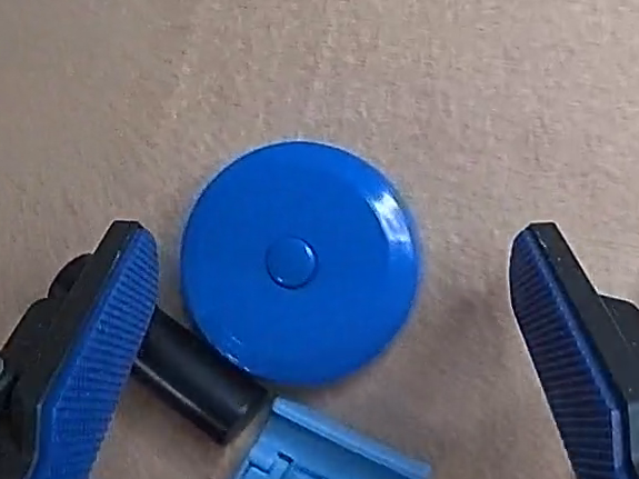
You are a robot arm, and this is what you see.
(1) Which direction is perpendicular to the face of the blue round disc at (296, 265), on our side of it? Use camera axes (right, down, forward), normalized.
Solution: (-0.22, 0.00, -0.98)
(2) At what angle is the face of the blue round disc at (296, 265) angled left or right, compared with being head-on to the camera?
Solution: 15° left
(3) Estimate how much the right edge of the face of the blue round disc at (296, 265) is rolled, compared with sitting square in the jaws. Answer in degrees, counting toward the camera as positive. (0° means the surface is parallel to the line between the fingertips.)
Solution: 12
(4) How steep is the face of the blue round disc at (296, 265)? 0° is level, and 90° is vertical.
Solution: 2°
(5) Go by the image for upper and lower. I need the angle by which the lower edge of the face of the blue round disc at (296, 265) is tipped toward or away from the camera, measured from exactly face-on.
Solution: 2° away from the camera
